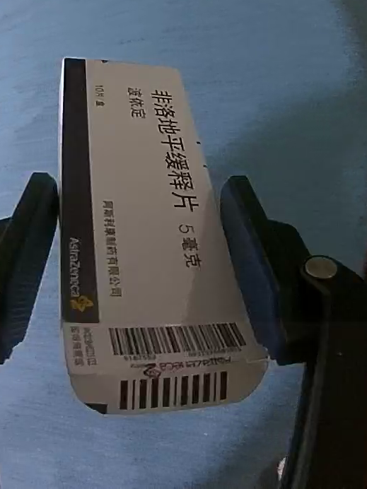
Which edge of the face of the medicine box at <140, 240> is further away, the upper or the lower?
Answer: the upper edge
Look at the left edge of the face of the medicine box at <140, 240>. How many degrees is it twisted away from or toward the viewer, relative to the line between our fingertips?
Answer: toward the viewer by 8°
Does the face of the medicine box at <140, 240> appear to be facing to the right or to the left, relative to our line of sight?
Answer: to the right
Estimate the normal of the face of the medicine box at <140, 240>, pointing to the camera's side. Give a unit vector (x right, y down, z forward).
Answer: [0.22, -0.53, -0.82]
